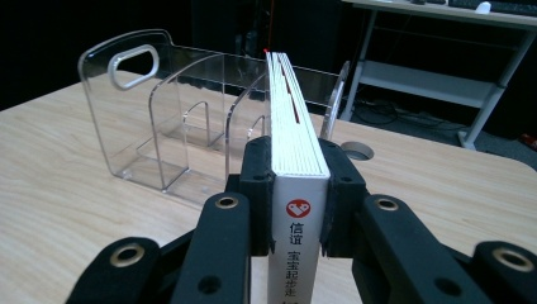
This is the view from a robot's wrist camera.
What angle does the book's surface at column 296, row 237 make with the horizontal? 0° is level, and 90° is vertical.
82 degrees.
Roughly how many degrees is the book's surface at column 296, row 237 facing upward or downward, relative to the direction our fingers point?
9 degrees down.
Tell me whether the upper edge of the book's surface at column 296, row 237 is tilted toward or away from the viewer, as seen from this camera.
Toward.
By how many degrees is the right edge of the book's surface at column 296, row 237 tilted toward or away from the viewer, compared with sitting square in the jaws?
0 degrees.
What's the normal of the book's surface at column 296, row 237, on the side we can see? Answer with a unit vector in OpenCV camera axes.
(0.01, 0.46, -0.89)
